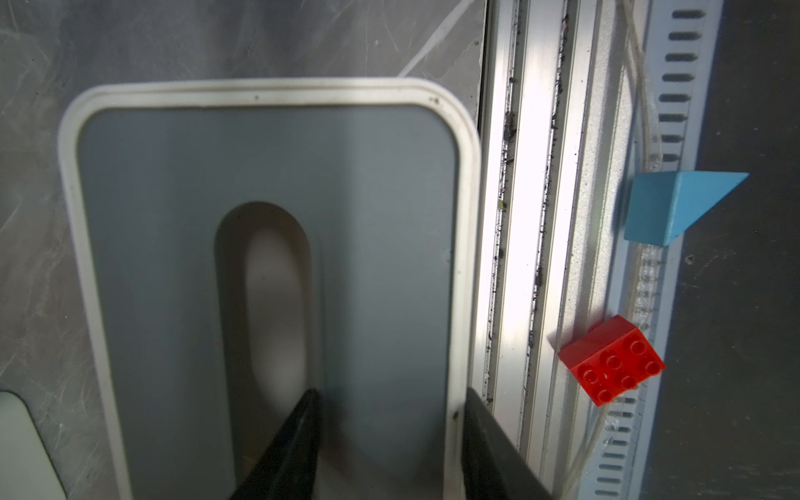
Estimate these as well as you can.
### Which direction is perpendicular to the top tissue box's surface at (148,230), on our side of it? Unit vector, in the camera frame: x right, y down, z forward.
x=-0.05, y=0.15, z=-0.99

